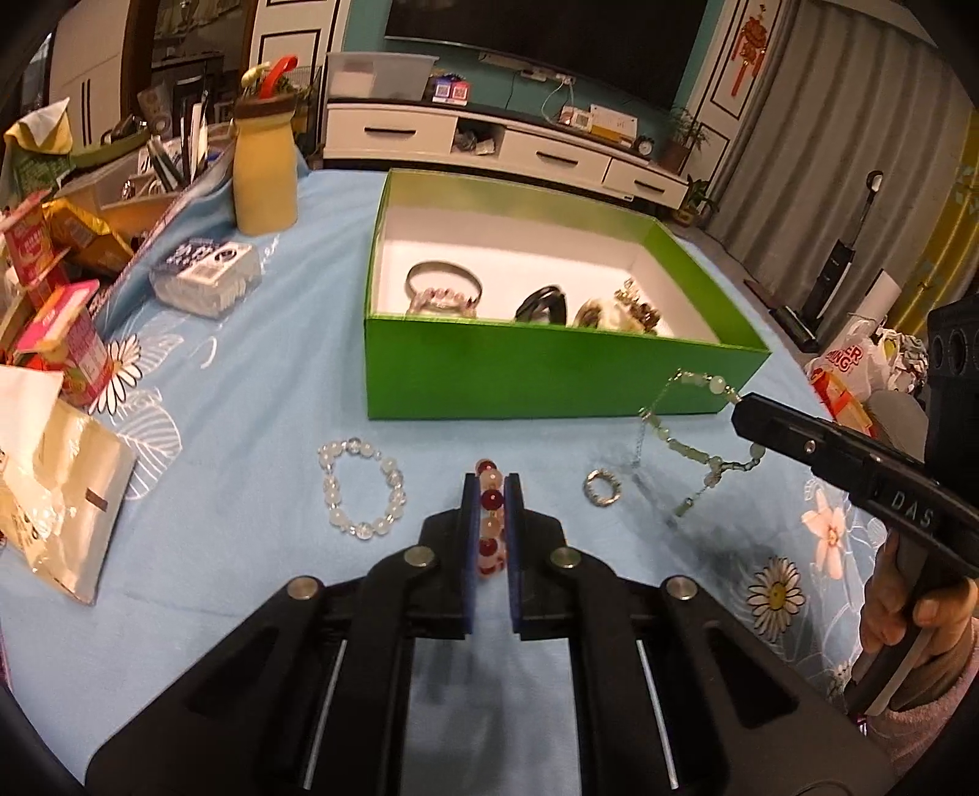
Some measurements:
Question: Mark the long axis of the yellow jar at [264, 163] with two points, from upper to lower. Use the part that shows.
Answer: [266, 94] and [268, 233]

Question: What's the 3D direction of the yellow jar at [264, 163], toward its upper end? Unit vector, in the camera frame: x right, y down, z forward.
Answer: (0.20, -0.66, -0.72)

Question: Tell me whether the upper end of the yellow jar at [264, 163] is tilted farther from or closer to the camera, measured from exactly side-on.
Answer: closer to the camera

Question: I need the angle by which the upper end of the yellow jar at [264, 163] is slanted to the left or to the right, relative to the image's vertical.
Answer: 1 degree to the left

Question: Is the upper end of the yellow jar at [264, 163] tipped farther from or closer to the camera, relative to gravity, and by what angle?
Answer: 3 degrees farther from the camera

